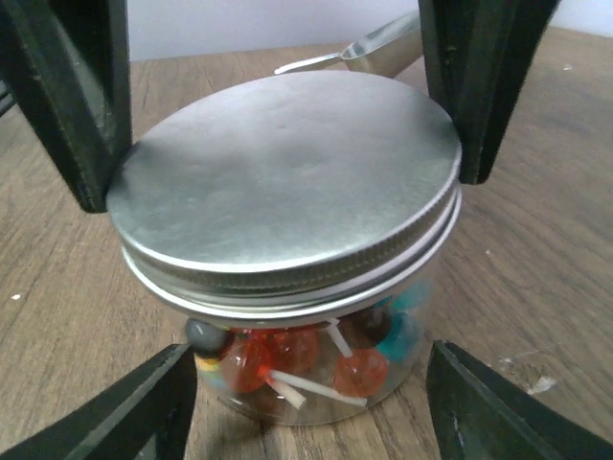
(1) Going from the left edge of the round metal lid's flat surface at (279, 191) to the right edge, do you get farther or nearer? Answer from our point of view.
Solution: nearer
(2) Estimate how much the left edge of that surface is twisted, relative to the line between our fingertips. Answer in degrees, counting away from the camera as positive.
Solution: 6
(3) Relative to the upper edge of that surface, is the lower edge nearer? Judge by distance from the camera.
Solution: yes
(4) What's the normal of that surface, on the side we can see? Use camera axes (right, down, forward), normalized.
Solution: x=-0.12, y=-0.70, z=-0.70
